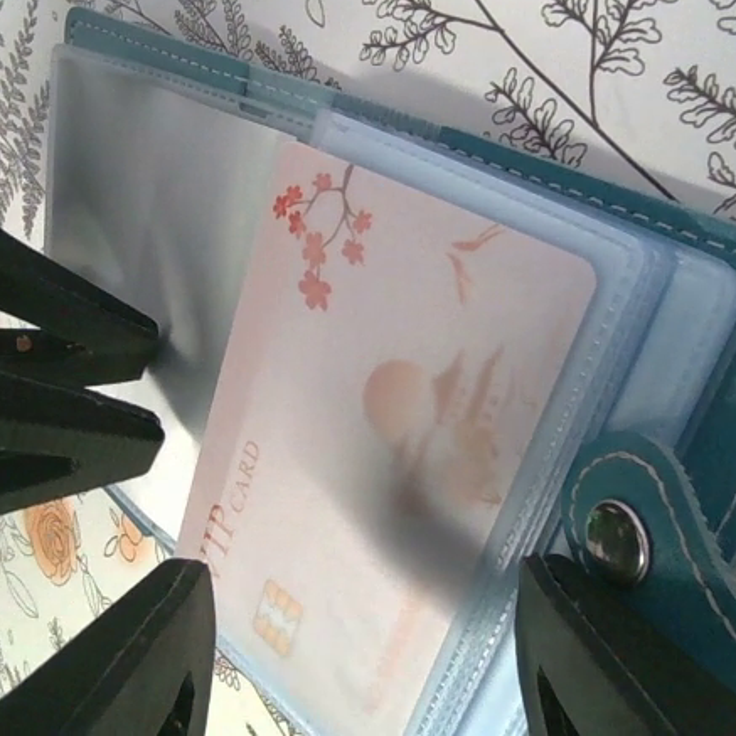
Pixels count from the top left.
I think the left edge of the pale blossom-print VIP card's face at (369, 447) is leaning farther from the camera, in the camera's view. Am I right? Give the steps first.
Normal (right, down, forward): [-0.59, 0.11, -0.80]
Result: Yes
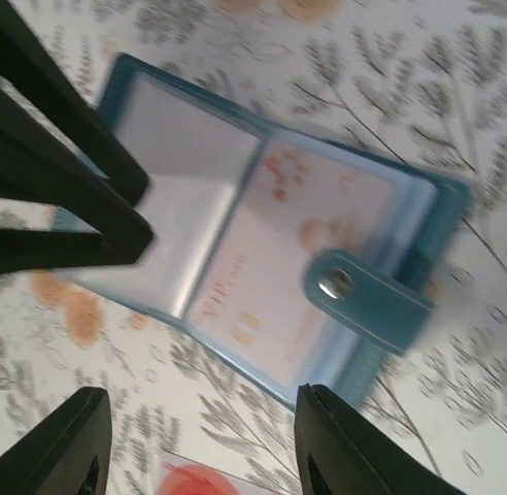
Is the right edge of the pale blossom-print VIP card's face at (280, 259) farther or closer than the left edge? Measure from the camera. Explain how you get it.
Normal (right, down, forward): [-0.44, -0.12, -0.89]
Result: Closer
